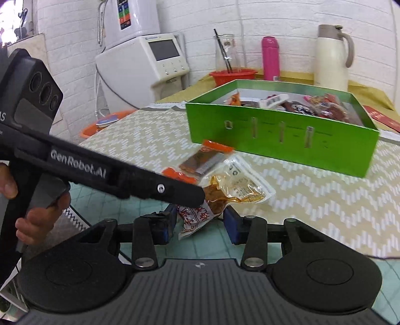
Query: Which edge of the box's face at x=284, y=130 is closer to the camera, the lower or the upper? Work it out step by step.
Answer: Normal (right, down, forward): x=-0.54, y=0.54, z=-0.65
Result: the upper edge
